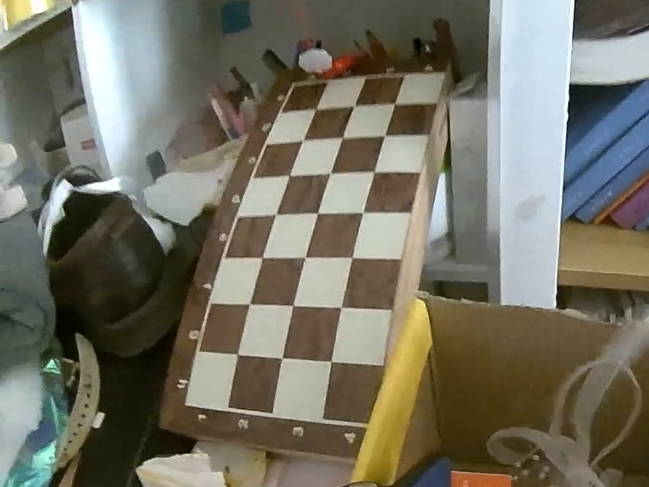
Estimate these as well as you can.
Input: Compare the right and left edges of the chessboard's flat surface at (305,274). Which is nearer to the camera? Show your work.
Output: Normal (right, down, forward): (-0.35, -0.51, -0.79)
Result: the right edge
